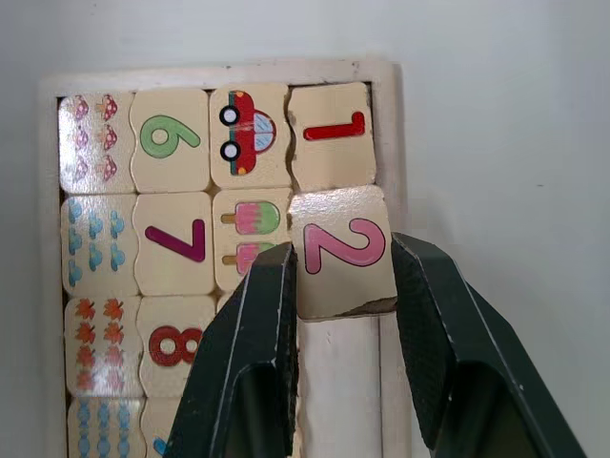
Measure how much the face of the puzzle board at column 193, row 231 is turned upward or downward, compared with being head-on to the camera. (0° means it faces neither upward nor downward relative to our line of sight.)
Down by 3 degrees.

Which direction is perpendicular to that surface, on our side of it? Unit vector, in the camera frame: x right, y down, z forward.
(-0.02, 0.04, -1.00)

